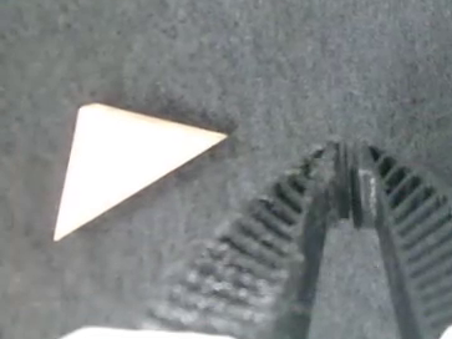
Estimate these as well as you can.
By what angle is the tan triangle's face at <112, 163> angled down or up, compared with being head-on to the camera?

down by 12 deg

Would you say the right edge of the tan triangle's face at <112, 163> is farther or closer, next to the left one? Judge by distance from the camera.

closer

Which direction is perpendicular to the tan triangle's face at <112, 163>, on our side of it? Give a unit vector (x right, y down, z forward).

[-0.26, 0.21, -0.94]

